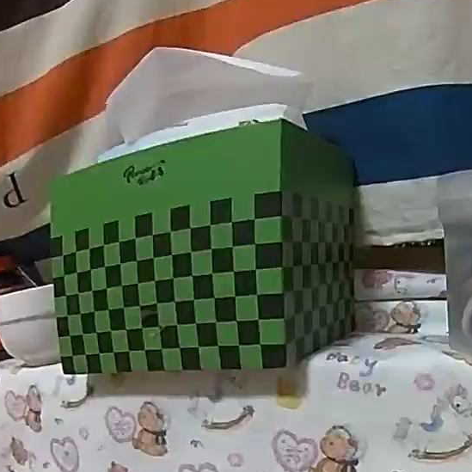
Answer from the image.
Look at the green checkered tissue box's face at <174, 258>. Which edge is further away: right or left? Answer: left
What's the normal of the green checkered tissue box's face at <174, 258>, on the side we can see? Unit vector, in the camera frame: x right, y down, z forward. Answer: (-0.48, -0.01, -0.88)
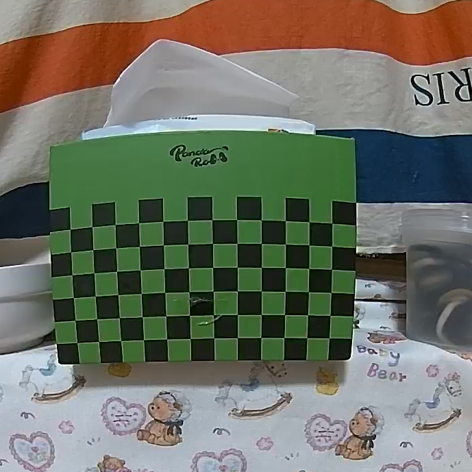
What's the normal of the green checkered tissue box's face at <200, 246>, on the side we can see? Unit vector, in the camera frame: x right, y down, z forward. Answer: (0.06, -0.04, -1.00)
